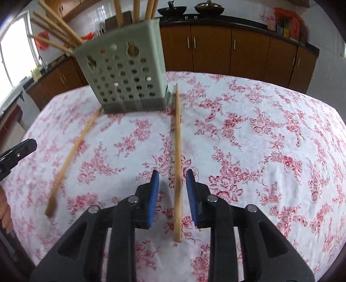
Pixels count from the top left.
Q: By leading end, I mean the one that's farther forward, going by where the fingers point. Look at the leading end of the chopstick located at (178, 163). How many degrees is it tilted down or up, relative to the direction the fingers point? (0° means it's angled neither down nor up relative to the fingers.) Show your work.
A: Ends: upper (177, 83); lower (177, 241)
Axis, lower to upper (right, down, forward): [0.02, -0.80, 0.59]
Fingers: [-0.01, -0.25, 0.97]
Result: up by 39 degrees
